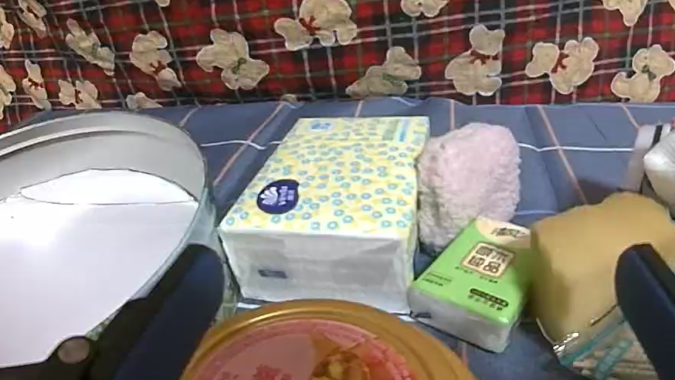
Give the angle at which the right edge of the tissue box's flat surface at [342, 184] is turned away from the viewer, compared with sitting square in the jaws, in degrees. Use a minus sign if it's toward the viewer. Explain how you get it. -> Normal (right, down, forward): x=-0.12, y=-0.83, z=-0.55
Line between the fingertips: x=0.99, y=0.02, z=-0.15
Result: -3
